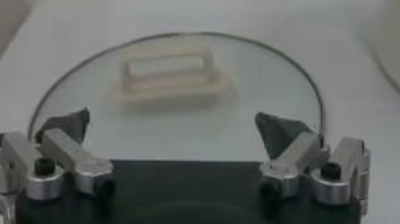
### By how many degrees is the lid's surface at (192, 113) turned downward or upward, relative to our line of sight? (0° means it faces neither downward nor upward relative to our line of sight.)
47° upward

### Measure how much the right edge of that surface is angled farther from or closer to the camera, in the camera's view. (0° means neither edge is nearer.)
9° closer to the camera

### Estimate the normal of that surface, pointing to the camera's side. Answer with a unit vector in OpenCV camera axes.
[-0.09, -0.73, -0.67]

